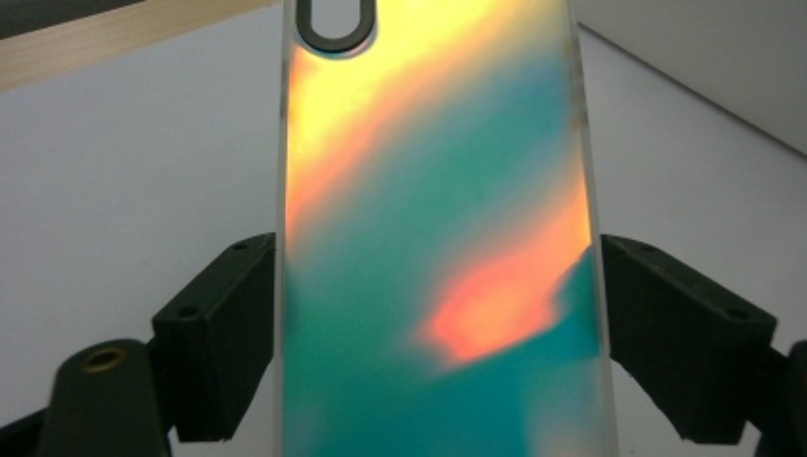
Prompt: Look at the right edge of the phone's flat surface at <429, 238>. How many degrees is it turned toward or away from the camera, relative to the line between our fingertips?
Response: Away from the camera by 2 deg.

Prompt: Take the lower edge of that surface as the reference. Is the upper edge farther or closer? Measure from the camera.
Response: Farther.

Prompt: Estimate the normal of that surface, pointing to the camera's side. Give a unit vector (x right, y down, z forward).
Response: [0.04, -0.18, -0.98]

